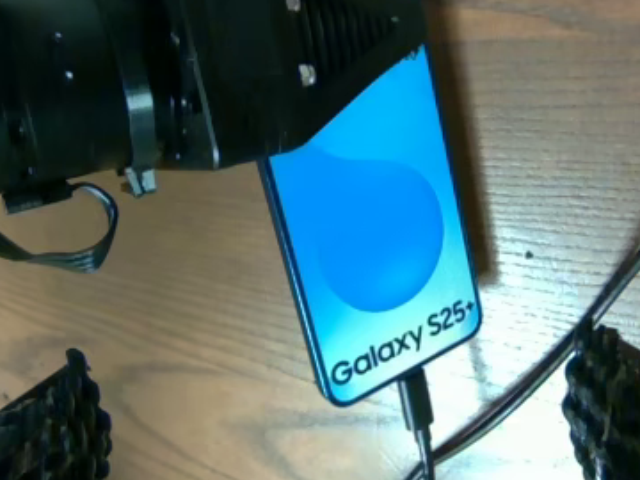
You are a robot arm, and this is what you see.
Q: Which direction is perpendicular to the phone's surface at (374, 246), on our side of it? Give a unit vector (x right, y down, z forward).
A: [0.39, 0.14, -0.91]
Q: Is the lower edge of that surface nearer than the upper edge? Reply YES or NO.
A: NO
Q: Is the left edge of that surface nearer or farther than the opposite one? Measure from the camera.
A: nearer
